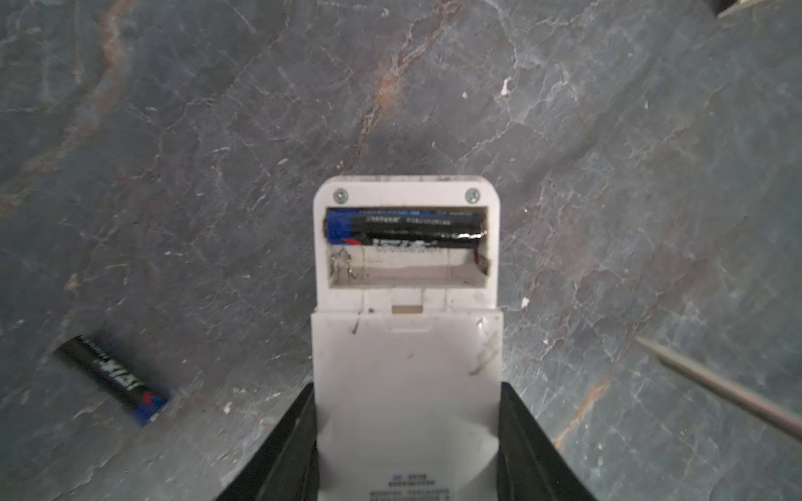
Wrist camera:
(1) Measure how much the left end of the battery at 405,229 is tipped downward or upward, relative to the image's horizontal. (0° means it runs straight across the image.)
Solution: Up by 2°
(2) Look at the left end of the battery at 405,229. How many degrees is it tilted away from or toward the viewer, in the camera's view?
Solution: Toward by 1°
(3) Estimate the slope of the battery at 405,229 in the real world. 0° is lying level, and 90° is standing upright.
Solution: 4°
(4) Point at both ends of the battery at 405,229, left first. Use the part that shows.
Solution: 324,225 and 486,232
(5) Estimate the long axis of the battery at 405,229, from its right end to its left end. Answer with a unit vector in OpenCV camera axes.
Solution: [-1.00, -0.04, -0.01]
